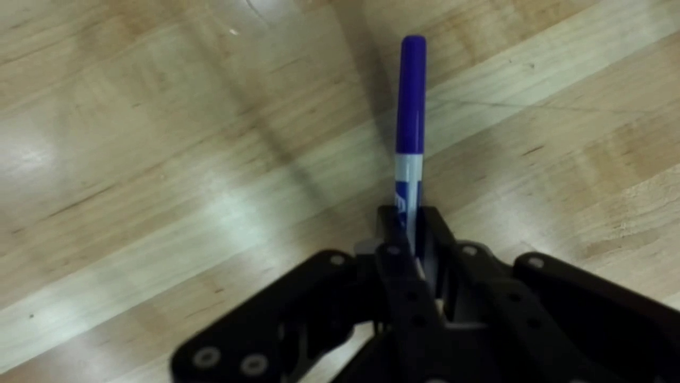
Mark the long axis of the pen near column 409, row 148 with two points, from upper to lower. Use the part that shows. column 414, row 35 and column 405, row 255
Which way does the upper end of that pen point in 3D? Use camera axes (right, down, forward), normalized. [0.02, -0.99, -0.11]
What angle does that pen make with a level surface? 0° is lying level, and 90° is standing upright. 0°
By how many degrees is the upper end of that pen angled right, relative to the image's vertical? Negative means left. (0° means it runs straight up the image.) 2
